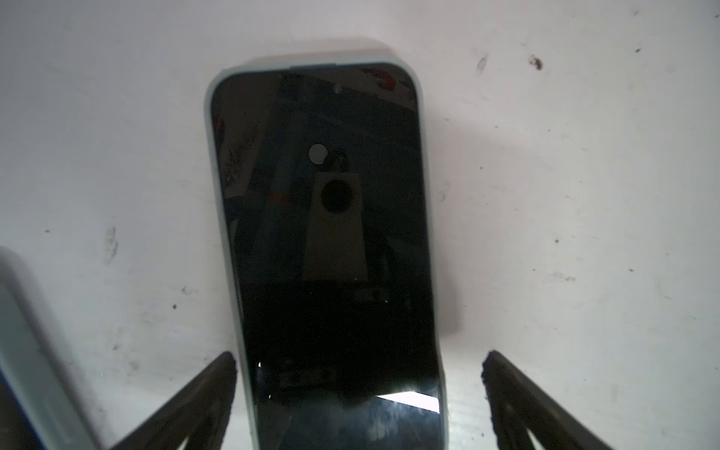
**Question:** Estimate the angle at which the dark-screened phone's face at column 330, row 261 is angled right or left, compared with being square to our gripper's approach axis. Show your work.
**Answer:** Normal (right, down, forward): (0.11, 0.10, -0.99)
Fingers: (-0.02, -0.47, 0.88)
Result: 5° right

